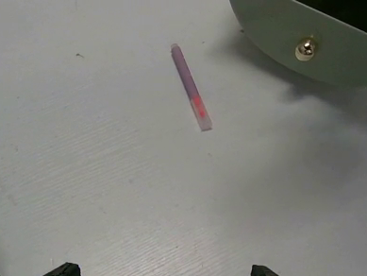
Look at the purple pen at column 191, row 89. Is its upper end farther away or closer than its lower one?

Farther away

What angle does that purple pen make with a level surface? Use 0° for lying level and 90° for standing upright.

2°

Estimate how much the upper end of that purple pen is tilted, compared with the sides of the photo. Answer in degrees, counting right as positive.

-22

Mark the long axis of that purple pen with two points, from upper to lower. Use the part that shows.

column 173, row 44 and column 208, row 130

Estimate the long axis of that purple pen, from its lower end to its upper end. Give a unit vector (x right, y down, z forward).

(-0.32, -0.82, 0.48)

